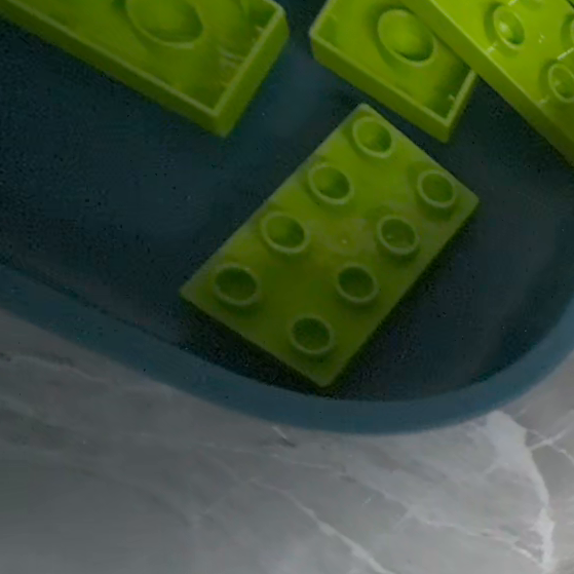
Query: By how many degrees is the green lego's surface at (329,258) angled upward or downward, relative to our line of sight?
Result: 21° up
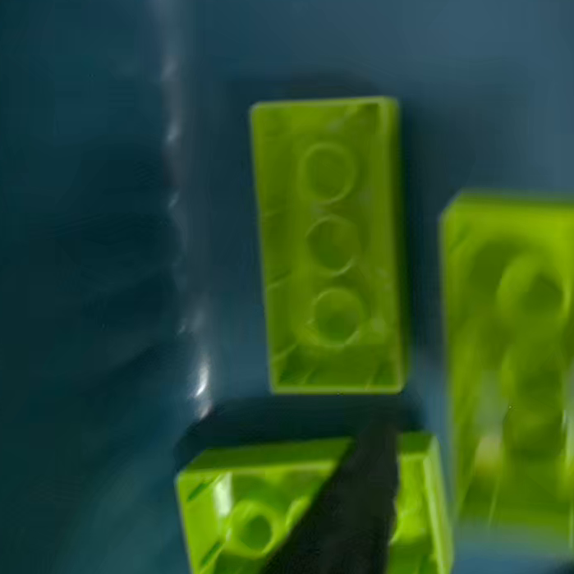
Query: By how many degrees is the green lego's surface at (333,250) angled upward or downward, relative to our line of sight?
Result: 16° down
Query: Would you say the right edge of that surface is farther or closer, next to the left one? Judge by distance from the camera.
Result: closer
